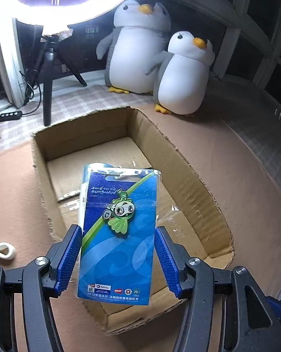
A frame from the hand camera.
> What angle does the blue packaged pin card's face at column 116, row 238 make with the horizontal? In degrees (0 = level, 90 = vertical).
16 degrees
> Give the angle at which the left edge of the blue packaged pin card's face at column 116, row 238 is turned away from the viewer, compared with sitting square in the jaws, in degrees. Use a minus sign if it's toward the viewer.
5
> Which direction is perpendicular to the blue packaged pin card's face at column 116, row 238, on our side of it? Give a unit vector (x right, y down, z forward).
(0.05, -0.35, -0.94)
